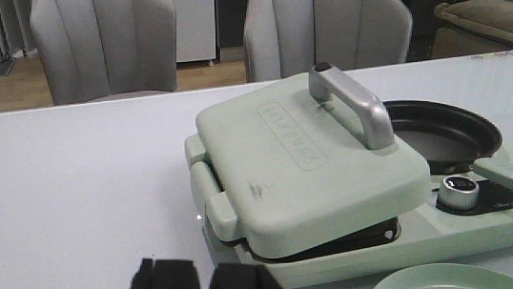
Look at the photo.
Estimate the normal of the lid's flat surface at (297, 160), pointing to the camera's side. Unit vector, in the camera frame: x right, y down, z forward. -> [-0.22, -0.81, -0.54]
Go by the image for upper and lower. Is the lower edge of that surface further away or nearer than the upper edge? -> nearer
